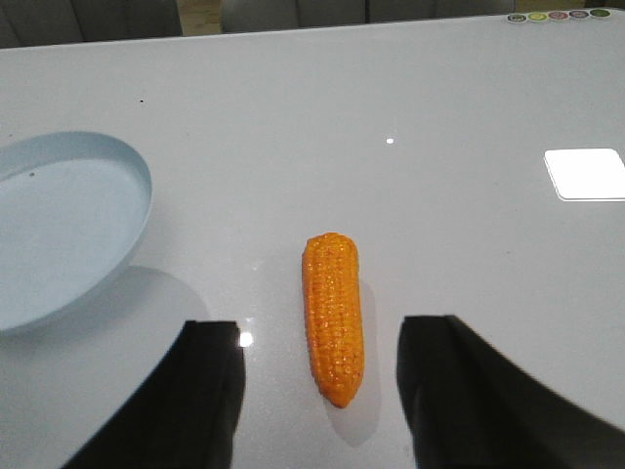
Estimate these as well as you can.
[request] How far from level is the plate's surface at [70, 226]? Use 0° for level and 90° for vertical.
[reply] 18°
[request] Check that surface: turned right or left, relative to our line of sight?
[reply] left
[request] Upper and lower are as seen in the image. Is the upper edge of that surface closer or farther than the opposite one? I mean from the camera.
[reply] farther
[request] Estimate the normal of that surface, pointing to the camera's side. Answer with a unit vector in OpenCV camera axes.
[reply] x=-0.10, y=-0.42, z=-0.90
